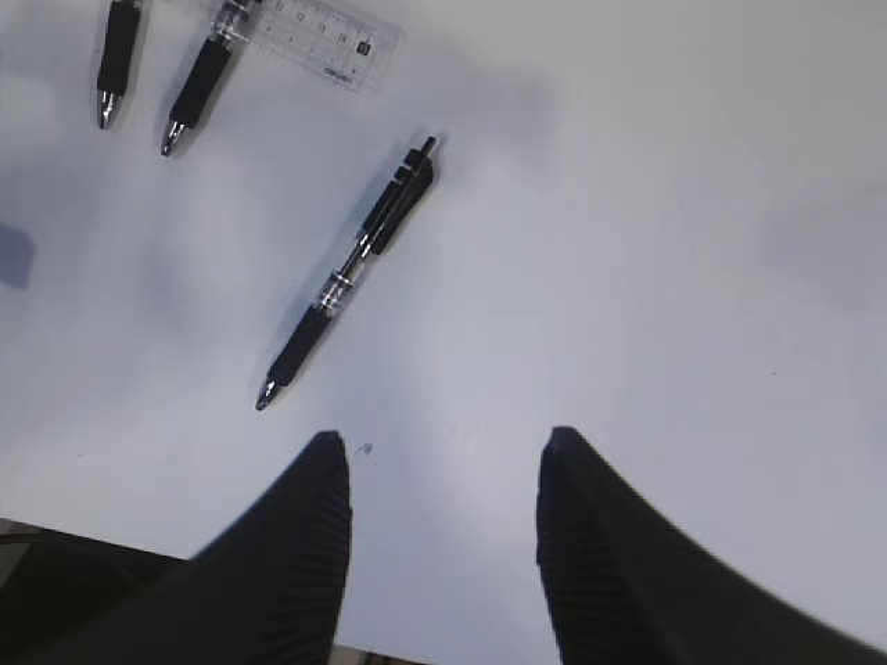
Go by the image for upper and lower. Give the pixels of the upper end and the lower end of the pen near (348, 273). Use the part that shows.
(437, 141) and (257, 409)

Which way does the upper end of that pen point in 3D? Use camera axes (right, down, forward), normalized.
x=0.56, y=-0.82, z=-0.10

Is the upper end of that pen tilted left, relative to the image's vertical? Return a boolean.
false

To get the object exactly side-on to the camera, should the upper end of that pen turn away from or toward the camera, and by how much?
turn it 6° away from the camera

